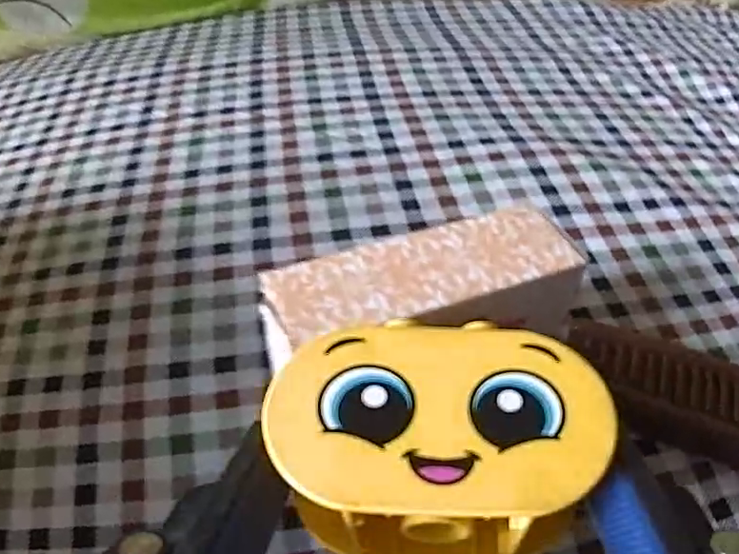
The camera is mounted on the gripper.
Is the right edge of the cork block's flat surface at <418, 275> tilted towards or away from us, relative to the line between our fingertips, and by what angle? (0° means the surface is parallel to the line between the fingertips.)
away by 5 degrees

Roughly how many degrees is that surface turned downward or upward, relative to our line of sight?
up by 45 degrees

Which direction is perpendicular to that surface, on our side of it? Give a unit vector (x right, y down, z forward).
[0.02, -0.71, -0.71]

